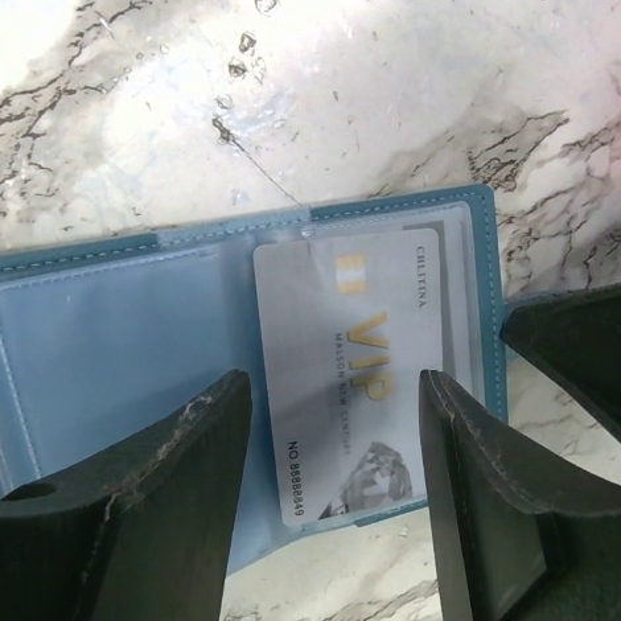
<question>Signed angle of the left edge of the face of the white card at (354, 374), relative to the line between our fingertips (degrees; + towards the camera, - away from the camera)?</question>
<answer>20</answer>
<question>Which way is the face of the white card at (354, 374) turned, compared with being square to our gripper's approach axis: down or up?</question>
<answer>Up.</answer>
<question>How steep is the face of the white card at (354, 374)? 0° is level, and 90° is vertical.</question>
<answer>4°.</answer>
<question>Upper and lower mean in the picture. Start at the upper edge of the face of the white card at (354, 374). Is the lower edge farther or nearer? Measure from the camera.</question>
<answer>Farther.</answer>
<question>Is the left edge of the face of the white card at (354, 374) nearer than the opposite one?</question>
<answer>Yes.</answer>
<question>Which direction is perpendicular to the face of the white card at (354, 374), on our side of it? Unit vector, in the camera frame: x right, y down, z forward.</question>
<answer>x=0.27, y=0.15, z=-0.95</answer>
